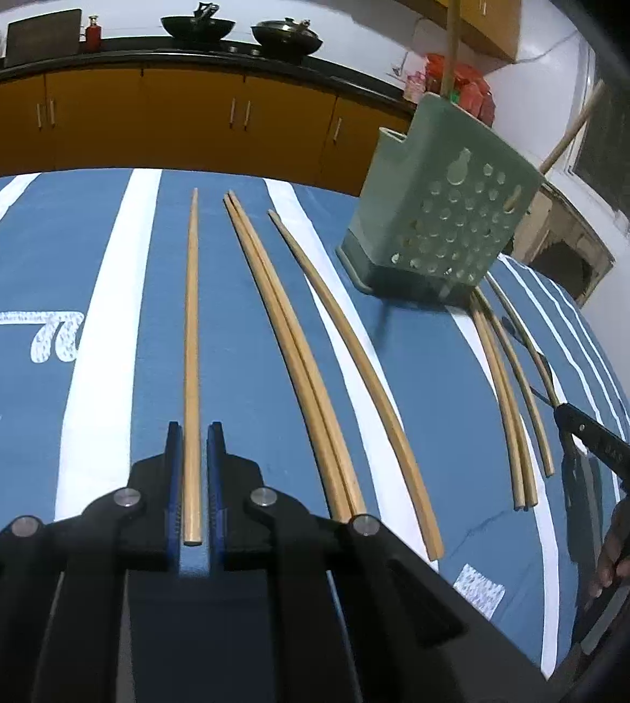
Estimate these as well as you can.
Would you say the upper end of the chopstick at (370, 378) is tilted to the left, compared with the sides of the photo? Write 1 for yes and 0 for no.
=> 1
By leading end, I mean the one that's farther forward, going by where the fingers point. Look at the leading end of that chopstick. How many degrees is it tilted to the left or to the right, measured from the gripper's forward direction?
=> 13 degrees to the left
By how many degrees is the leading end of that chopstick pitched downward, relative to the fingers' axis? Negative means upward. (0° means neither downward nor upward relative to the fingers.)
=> -37
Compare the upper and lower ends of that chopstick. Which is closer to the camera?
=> the lower end
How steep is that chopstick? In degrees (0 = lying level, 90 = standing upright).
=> 1 degree
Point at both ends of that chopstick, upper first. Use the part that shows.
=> (269, 210) and (438, 558)
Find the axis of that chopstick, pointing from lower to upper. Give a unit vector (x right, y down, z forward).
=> (-0.37, -0.78, 0.50)
